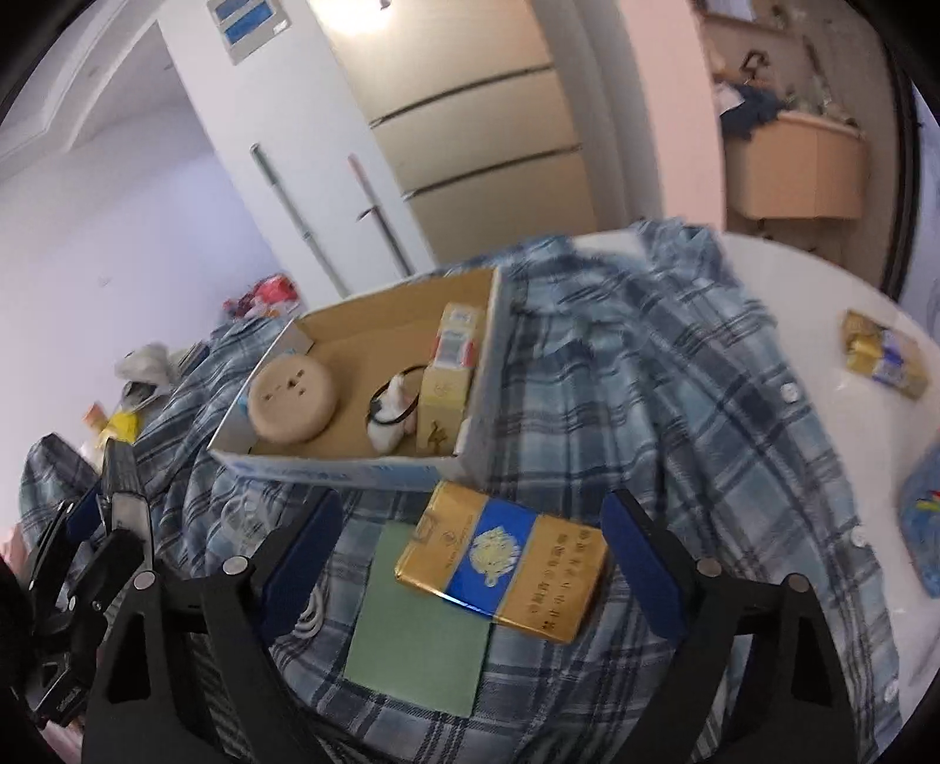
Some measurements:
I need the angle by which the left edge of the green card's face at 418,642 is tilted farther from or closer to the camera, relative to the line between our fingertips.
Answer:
farther from the camera by 17°
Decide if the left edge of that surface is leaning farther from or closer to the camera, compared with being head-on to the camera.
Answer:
farther from the camera
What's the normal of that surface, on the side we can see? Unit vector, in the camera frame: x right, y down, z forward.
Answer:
[-0.29, -0.62, -0.73]
